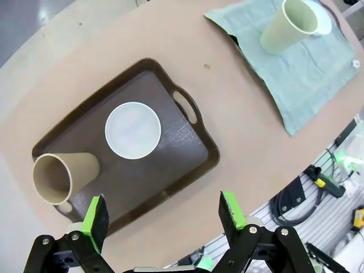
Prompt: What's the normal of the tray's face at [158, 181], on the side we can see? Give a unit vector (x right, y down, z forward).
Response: [0.03, 0.00, -1.00]

